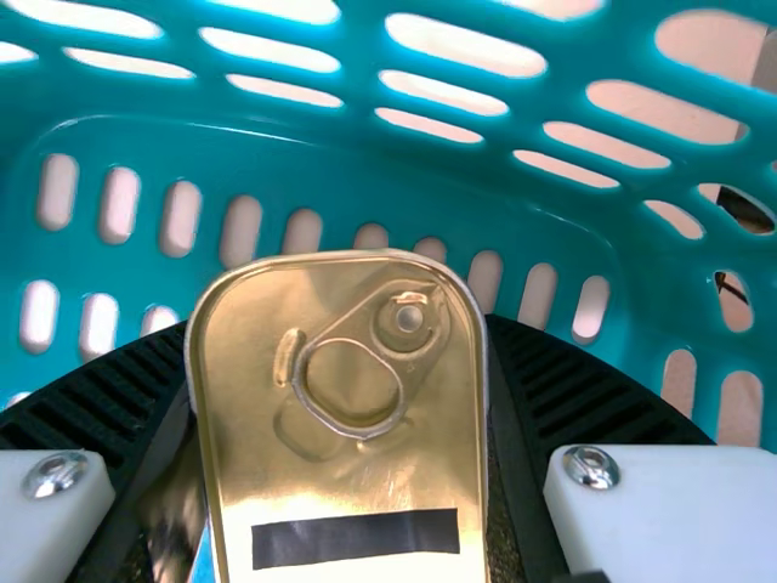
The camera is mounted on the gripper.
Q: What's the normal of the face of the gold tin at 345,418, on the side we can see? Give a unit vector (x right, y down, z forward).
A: x=0.02, y=0.06, z=-1.00
